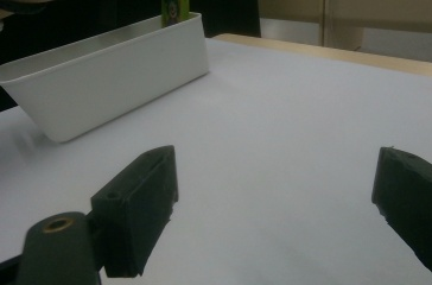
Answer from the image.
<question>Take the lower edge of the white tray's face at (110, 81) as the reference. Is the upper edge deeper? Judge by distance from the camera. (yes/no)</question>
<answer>No.</answer>
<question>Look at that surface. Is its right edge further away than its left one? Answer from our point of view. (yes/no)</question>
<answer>Yes.</answer>
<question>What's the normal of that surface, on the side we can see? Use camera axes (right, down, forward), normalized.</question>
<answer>(0.57, 0.41, -0.71)</answer>
